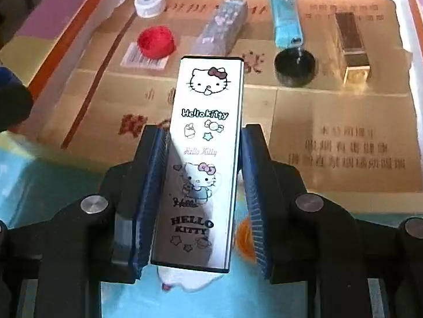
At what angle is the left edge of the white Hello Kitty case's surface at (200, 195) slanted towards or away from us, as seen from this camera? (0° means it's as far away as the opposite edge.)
away by 9 deg
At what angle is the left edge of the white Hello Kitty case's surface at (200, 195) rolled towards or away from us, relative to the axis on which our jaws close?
away by 8 deg
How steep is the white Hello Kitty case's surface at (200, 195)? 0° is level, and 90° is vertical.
15 deg
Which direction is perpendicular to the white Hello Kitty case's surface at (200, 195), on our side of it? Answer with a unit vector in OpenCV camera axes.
x=-0.12, y=-0.23, z=-0.96
